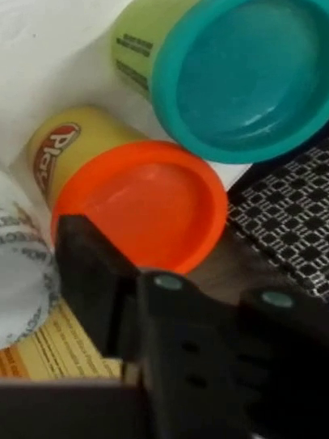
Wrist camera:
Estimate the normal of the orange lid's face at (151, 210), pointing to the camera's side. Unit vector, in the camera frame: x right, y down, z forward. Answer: [0.44, 0.48, -0.76]
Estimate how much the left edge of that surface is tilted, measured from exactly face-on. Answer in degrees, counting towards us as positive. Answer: 29
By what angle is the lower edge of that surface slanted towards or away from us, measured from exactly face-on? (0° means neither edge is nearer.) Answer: away from us by 31 deg
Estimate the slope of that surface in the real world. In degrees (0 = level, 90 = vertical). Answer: 3 deg
